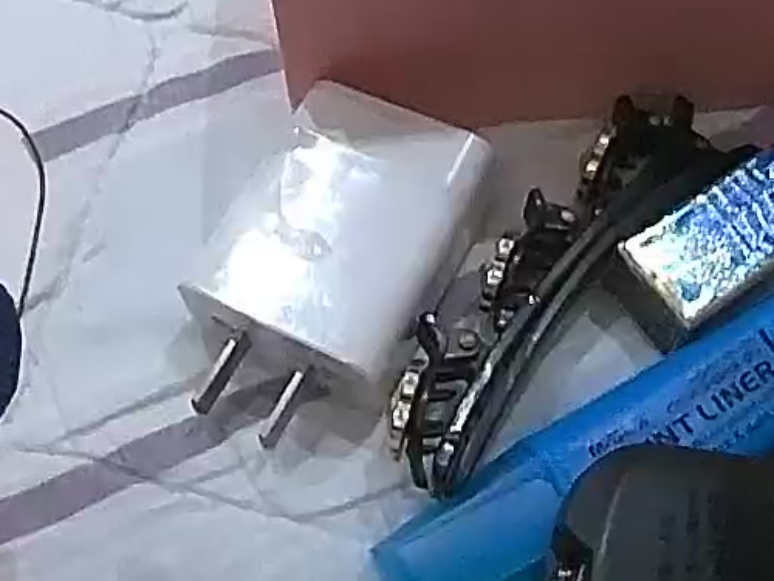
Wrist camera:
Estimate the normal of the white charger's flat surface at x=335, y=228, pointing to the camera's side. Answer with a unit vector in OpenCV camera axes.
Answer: [-0.08, -0.40, -0.91]
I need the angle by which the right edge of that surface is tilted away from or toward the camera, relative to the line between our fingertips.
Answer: Toward by 5°
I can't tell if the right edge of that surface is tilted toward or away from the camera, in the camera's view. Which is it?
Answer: Toward
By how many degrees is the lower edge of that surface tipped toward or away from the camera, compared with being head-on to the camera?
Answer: Toward by 28°
